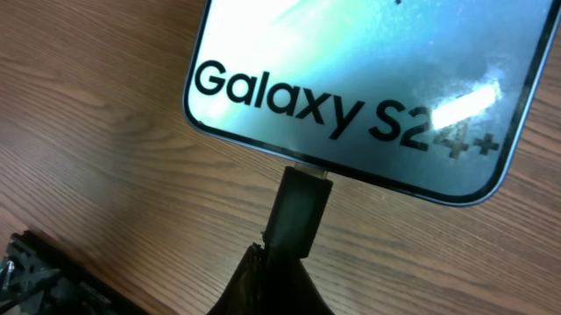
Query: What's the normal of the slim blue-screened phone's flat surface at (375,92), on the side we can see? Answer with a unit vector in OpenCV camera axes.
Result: x=-0.24, y=-0.01, z=-0.97
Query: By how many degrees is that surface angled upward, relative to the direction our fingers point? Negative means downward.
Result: 25
